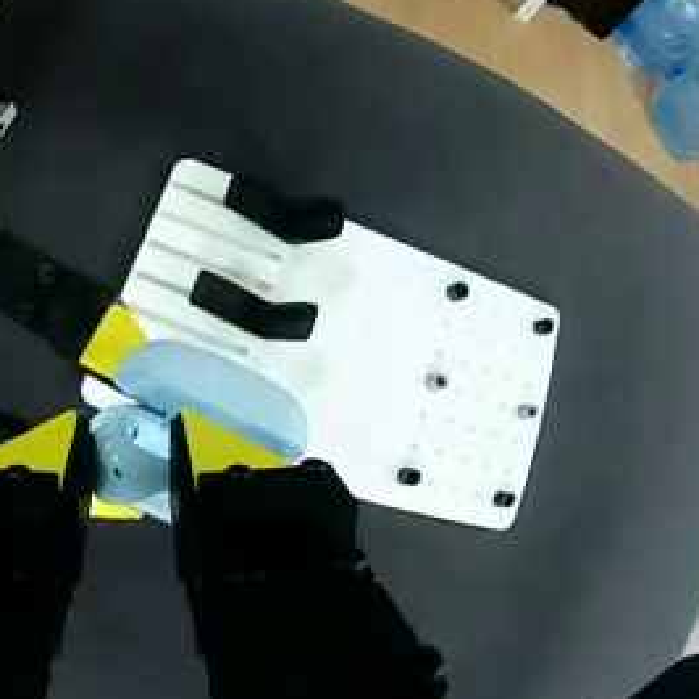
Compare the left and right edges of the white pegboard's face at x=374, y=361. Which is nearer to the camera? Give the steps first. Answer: Normal (right, down, forward): [0.38, -0.12, -0.92]
Result: left
